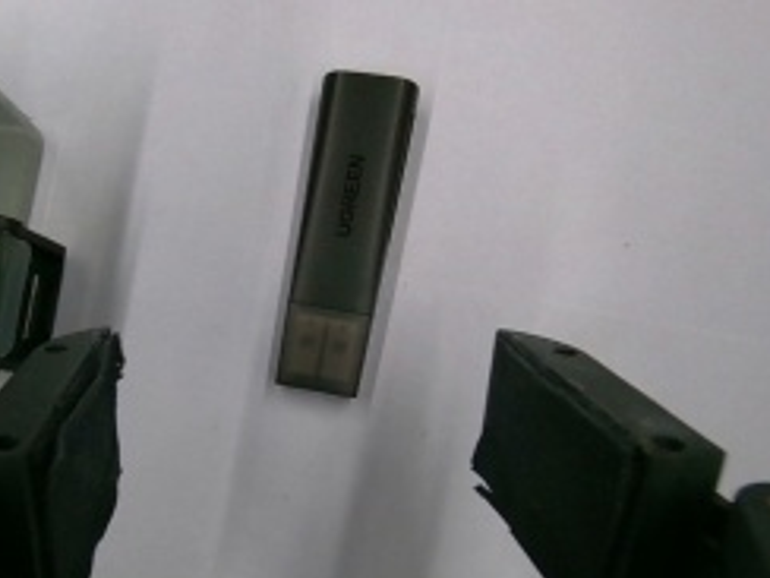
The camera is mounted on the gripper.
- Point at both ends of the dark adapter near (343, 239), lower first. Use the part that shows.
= (316, 390) and (372, 74)
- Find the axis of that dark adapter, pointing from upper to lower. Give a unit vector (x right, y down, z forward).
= x=-0.16, y=0.98, z=-0.13
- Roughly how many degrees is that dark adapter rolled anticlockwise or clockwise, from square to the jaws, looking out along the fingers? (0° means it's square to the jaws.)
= Clockwise by 10 degrees.
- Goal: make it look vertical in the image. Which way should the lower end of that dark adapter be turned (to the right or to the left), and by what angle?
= Turn it right by 10 degrees.
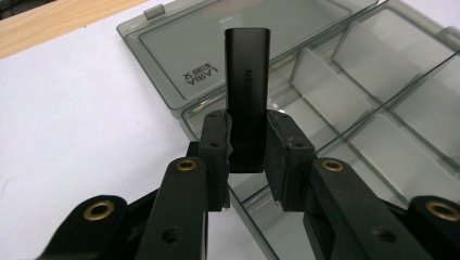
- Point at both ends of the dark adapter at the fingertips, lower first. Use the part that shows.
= (248, 173) and (247, 28)
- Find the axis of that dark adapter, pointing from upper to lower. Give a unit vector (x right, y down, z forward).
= x=0.03, y=0.95, z=0.32
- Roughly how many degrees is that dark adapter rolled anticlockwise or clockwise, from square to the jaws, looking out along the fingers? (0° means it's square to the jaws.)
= Anticlockwise by 2 degrees.
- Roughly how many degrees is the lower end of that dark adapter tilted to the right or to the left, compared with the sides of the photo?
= 0 degrees.
